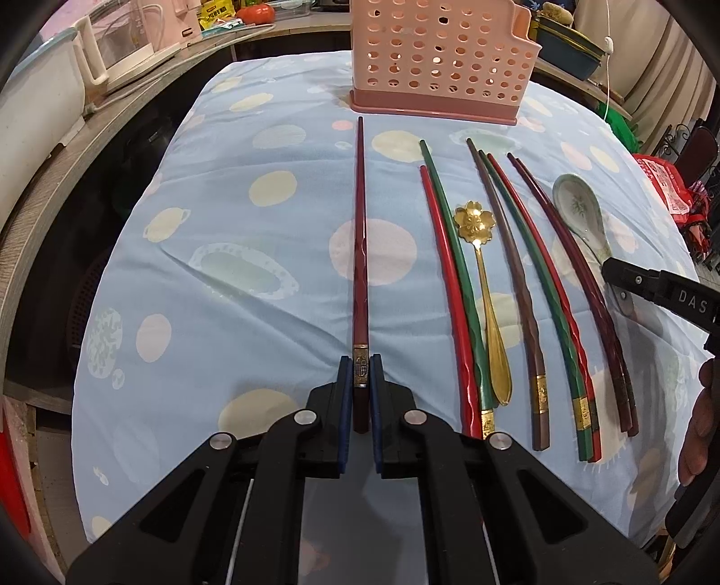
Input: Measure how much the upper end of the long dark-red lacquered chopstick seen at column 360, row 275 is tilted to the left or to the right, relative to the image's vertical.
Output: 0°
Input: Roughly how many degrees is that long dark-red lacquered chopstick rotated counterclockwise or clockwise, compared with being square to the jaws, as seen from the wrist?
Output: 0°
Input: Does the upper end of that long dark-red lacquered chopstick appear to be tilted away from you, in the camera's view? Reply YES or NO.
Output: YES
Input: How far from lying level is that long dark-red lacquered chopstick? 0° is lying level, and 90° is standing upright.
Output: 1°
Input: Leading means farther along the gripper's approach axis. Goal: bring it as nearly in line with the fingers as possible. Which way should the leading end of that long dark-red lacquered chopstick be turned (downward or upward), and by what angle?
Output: Turn it down by 48°
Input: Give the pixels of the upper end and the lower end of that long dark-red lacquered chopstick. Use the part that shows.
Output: column 360, row 117 and column 360, row 433
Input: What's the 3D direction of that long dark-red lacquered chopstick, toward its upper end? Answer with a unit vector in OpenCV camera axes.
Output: [0.00, -0.90, 0.44]
